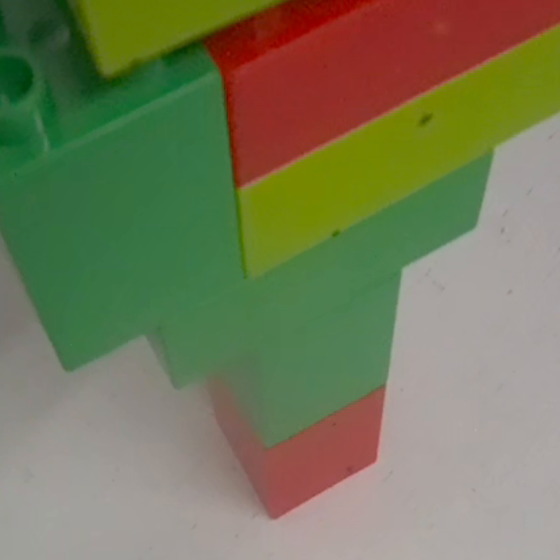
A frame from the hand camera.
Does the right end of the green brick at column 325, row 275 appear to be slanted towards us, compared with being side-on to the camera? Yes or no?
No
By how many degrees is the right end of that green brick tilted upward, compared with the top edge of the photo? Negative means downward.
29
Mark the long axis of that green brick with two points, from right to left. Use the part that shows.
column 498, row 178 and column 164, row 367
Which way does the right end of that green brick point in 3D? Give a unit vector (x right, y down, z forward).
[0.88, -0.44, 0.17]
